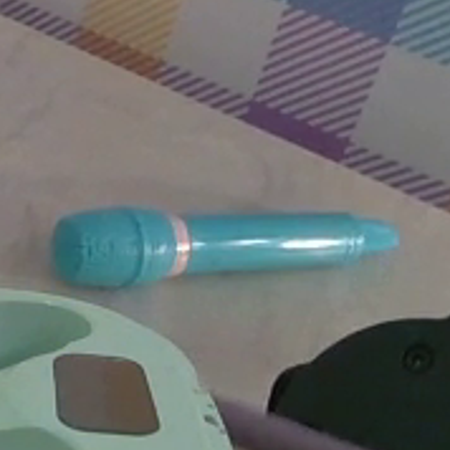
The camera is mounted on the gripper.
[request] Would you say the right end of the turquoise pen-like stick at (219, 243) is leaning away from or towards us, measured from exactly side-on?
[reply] away
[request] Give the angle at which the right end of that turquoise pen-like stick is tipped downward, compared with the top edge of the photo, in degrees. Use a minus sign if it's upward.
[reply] -2
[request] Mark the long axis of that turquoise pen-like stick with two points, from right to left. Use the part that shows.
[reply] (398, 237) and (53, 249)
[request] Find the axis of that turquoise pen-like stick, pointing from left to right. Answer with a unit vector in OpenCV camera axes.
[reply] [0.76, -0.02, 0.65]
